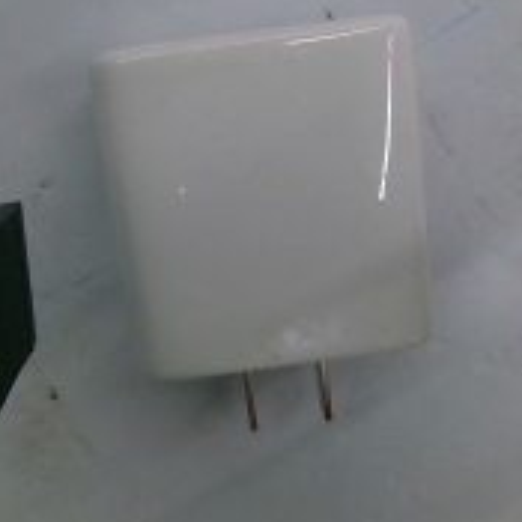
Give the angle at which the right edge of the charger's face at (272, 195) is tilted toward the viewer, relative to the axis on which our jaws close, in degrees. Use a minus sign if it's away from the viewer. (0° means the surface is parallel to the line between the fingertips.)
0
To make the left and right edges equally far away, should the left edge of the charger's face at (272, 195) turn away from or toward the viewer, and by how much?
turn it away from the viewer by 4°
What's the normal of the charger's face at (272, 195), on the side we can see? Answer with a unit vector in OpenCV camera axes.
[0.06, 0.22, -0.97]
